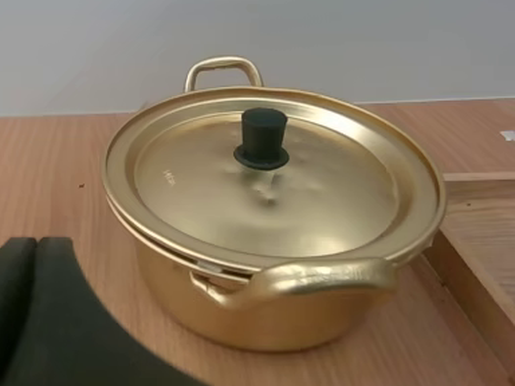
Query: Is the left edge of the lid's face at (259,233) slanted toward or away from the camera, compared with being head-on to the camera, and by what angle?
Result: toward by 7 degrees
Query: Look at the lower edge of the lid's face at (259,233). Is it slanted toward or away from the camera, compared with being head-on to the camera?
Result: toward
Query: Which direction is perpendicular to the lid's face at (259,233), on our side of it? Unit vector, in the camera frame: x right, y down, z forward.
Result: (0.07, -0.82, -0.57)
